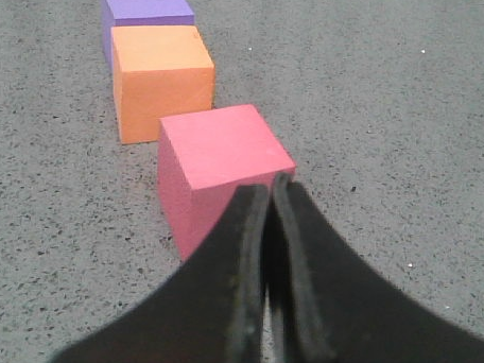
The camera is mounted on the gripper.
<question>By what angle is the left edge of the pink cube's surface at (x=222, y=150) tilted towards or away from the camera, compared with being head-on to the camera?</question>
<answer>8° towards</answer>
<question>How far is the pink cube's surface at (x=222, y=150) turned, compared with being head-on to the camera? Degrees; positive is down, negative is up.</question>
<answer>-49</answer>
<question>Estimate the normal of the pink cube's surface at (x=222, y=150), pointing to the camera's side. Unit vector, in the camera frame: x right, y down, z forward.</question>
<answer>x=0.12, y=-0.71, z=-0.69</answer>
